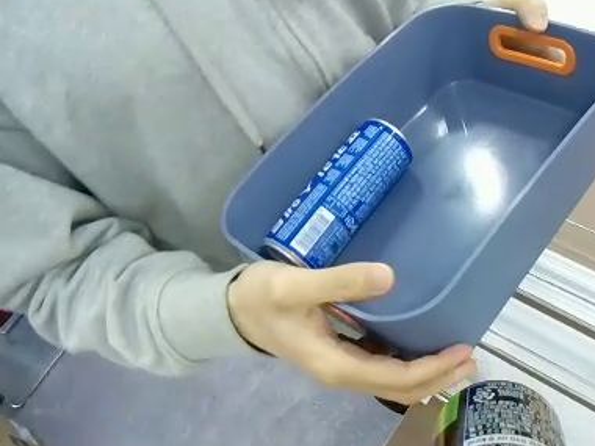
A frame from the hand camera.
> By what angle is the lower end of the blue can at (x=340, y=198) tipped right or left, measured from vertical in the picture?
38 deg left
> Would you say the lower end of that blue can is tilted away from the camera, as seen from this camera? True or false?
False
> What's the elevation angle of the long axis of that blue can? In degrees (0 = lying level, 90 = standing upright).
1 deg
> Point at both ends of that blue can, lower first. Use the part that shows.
(x=286, y=269) and (x=397, y=129)
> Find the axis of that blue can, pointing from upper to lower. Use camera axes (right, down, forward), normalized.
(-0.59, 0.76, -0.28)
